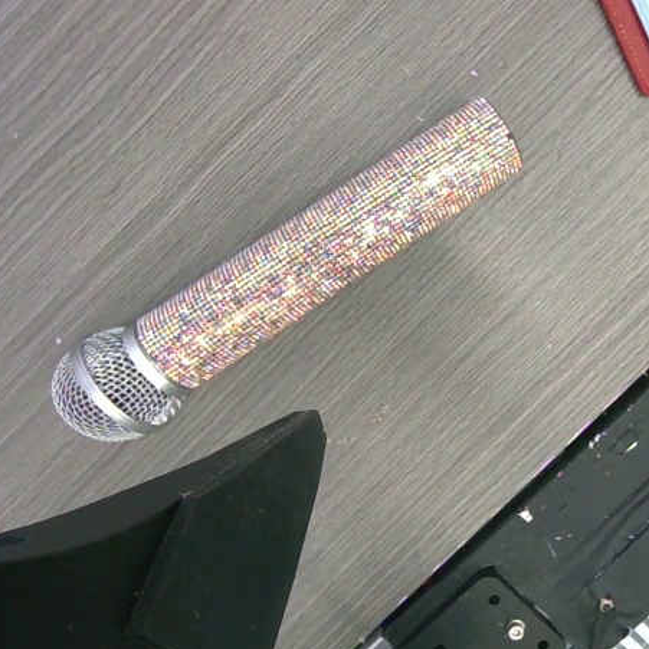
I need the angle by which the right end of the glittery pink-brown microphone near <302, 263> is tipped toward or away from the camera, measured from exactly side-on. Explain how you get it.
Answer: Ends: right <507, 129>; left <66, 421>
Axis, left to right (right, down, forward): (0.81, -0.56, -0.16)
Result: 9° toward
